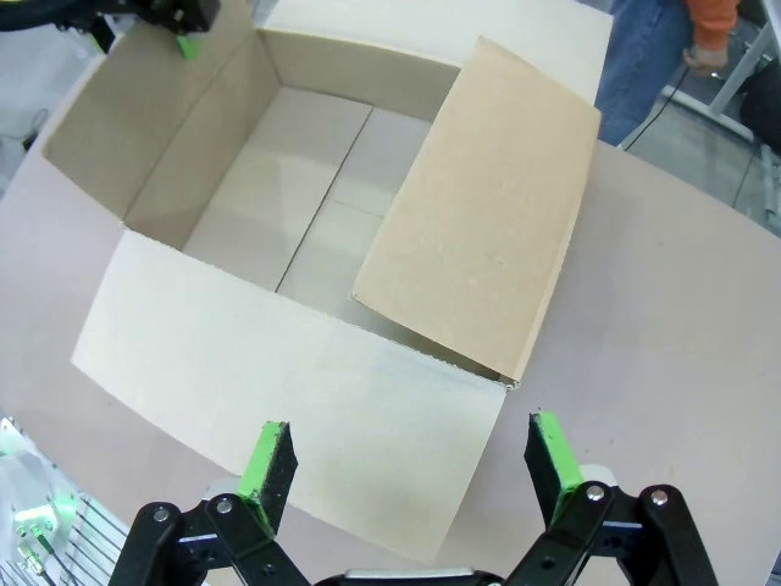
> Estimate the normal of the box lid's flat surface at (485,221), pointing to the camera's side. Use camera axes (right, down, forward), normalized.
(0.18, -0.15, -0.97)
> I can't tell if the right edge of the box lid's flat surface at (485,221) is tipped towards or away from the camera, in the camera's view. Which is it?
away
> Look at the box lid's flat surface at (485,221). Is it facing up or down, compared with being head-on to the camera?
up
